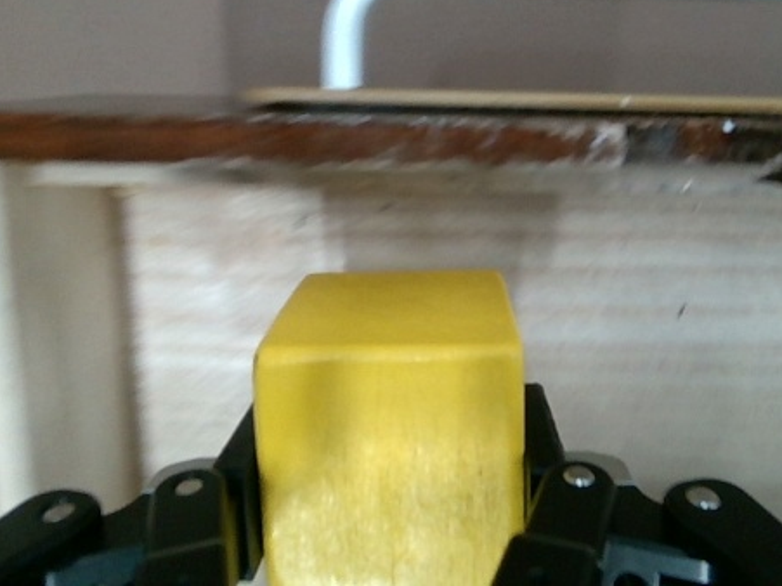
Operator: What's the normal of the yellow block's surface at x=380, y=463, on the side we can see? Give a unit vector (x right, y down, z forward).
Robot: x=-0.05, y=0.28, z=-0.96
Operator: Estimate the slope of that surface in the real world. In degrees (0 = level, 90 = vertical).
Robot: 8°
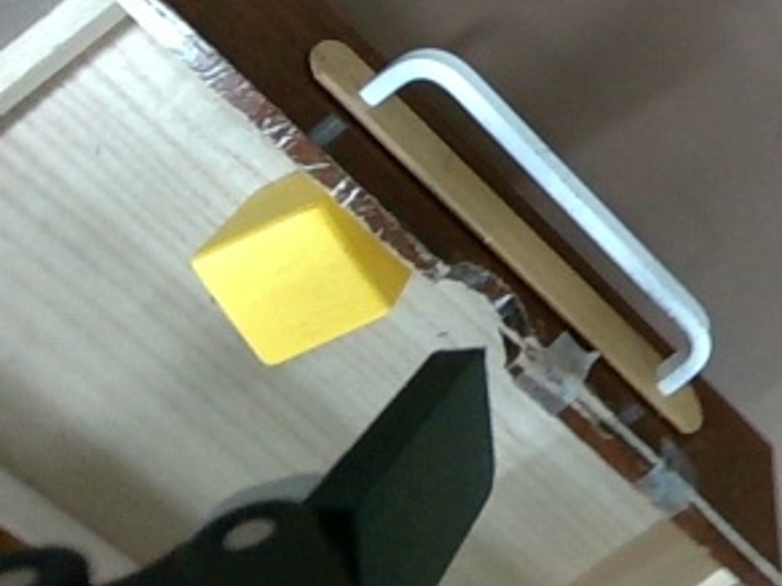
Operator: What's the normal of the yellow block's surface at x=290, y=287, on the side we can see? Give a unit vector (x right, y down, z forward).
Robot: x=-0.27, y=0.55, z=-0.79
